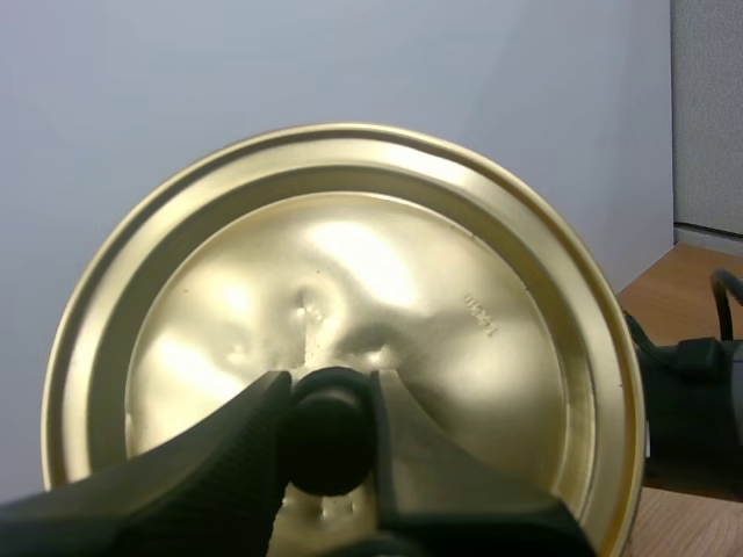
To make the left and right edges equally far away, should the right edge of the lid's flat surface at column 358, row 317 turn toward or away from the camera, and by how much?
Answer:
Turn it 6 deg away from the camera.
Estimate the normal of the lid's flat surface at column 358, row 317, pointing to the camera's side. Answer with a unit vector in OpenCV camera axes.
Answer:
[-0.07, -0.07, -0.99]
